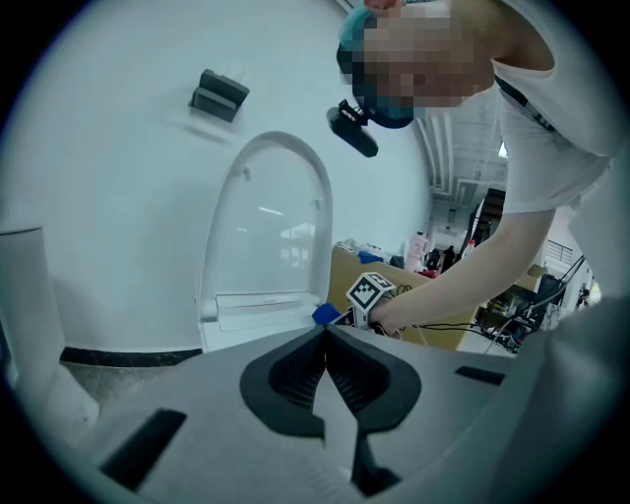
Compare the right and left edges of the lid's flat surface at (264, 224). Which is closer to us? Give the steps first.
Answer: Normal (right, down, forward): (0.67, 0.10, -0.74)
Result: left
